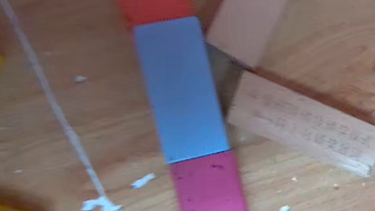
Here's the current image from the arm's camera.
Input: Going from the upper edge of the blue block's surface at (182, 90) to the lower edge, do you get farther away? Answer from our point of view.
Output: No
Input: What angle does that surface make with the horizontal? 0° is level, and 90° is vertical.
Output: 1°
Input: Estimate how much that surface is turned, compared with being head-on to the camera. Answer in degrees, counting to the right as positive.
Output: -11
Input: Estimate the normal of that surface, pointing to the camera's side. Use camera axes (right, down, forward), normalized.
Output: x=-0.18, y=-0.14, z=-0.97
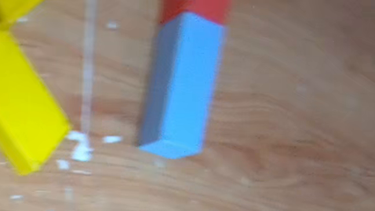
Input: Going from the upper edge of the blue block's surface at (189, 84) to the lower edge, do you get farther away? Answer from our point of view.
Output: No
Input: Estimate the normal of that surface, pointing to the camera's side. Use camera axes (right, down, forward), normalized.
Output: x=0.75, y=-0.23, z=-0.62
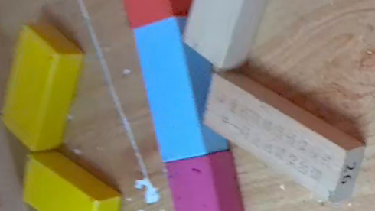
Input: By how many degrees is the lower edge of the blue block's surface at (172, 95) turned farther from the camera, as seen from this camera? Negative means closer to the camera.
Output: 7
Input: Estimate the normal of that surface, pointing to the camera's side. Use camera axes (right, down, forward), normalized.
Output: x=-0.75, y=0.09, z=-0.65
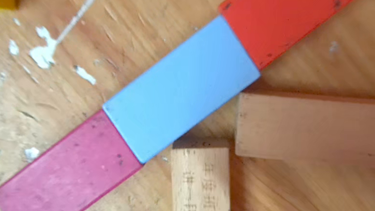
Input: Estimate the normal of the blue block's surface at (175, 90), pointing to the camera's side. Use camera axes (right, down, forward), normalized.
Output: x=-0.08, y=0.19, z=-0.98
